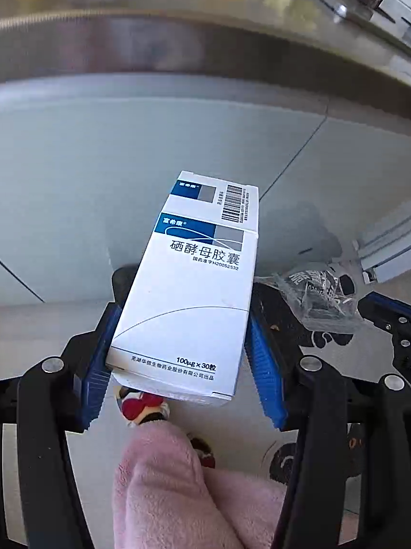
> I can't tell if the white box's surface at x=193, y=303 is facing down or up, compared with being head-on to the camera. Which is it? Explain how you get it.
Normal (right, down, forward): (0.16, -0.53, -0.83)
Result: up
